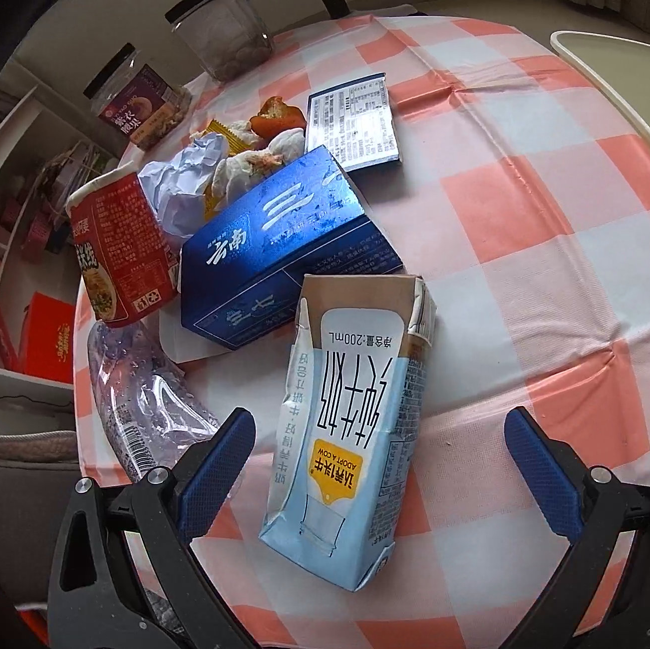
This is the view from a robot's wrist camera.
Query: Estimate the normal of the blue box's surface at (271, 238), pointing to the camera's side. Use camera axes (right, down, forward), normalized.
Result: [-0.46, -0.23, -0.86]
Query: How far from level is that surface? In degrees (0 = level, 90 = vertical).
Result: 2°
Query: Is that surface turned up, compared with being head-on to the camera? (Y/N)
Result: Y
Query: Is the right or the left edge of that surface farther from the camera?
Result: the left edge
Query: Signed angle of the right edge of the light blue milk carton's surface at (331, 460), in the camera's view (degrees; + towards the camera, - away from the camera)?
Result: 35
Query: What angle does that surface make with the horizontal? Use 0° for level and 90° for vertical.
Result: 11°
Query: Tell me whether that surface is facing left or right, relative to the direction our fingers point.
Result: left
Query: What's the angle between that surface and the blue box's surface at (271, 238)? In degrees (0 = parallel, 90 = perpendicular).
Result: 9°
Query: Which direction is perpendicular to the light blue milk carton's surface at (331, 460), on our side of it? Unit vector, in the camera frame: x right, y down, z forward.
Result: [-0.59, -0.26, -0.77]
